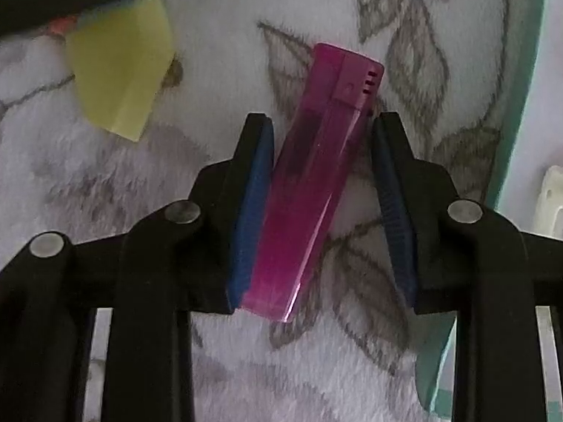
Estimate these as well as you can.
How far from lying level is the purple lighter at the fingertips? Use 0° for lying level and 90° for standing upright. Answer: 2°
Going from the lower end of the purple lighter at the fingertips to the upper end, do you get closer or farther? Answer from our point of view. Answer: Closer
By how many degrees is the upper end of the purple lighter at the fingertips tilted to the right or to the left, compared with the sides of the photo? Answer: Right by 18°
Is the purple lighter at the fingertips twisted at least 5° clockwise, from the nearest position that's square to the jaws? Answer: Yes
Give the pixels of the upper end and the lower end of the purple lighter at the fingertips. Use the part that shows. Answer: (350, 50) and (263, 318)
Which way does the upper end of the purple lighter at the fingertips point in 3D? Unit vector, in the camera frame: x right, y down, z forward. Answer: [0.29, -0.92, -0.26]
